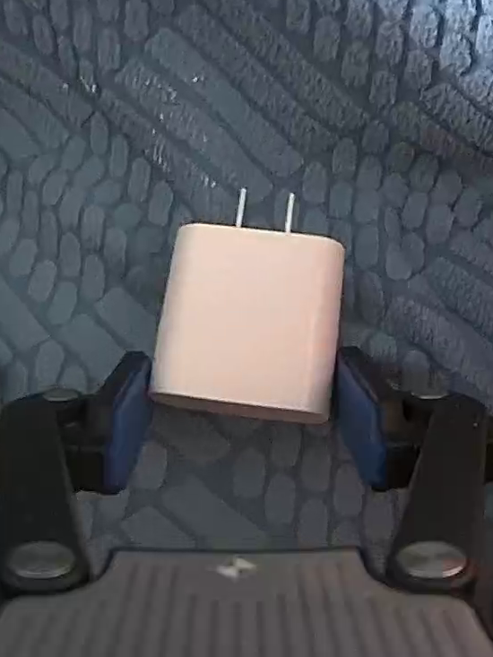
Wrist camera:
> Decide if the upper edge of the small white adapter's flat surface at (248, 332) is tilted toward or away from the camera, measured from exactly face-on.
away
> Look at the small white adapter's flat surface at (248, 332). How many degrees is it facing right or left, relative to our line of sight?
left by 2°
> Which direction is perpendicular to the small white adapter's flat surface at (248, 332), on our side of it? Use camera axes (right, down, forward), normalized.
(-0.04, -0.33, -0.94)
